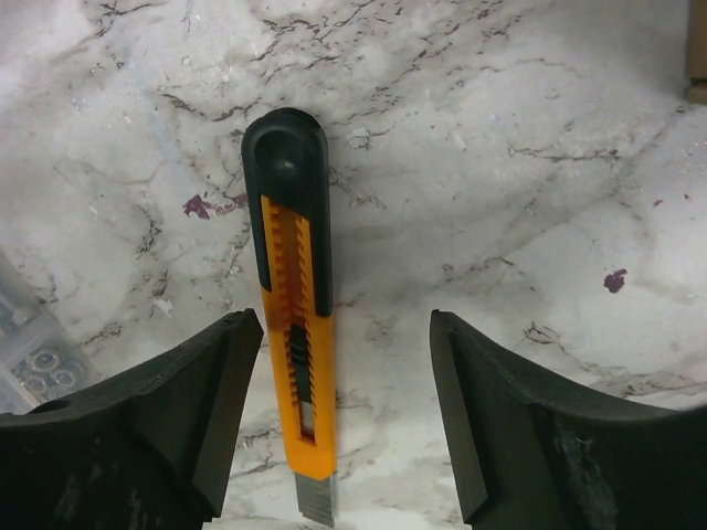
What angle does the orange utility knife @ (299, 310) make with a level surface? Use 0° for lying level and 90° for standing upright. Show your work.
Ends: lower (317, 528); upper (282, 108)
Axis, upper to lower (right, down, forward): [0.00, 0.86, 0.51]
Up: [-0.06, 0.43, -0.90]
Result: 5 deg

